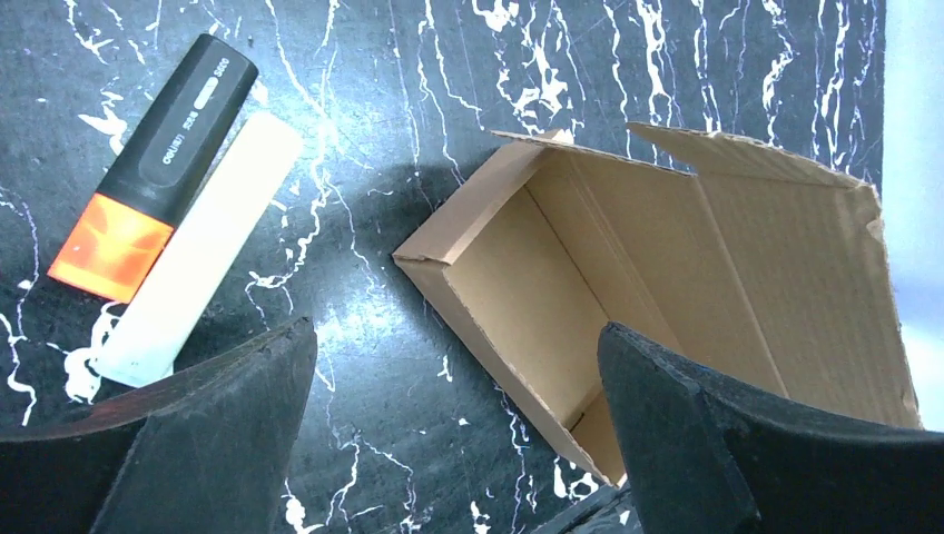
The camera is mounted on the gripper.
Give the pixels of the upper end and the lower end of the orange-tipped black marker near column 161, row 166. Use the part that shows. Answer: column 232, row 48 and column 88, row 291
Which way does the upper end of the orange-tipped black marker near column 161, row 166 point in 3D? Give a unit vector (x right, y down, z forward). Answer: (0.39, -0.90, 0.21)
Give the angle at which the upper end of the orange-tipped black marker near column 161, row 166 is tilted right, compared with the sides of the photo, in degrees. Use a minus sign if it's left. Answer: 31
